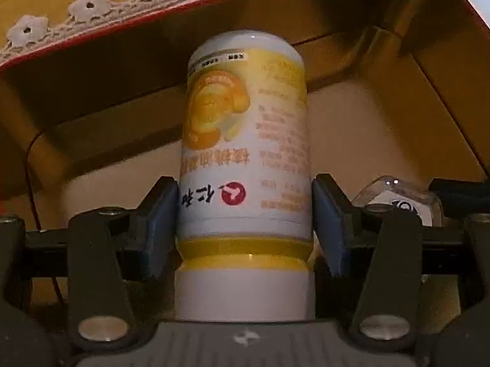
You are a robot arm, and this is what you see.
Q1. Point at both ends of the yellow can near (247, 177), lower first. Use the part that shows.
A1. (250, 321) and (245, 31)

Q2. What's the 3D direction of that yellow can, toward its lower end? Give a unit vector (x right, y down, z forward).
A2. x=0.01, y=0.93, z=-0.38

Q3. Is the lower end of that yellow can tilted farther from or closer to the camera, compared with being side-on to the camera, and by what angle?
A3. 25 degrees closer

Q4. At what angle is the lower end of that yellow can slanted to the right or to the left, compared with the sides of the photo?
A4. 1 degree right

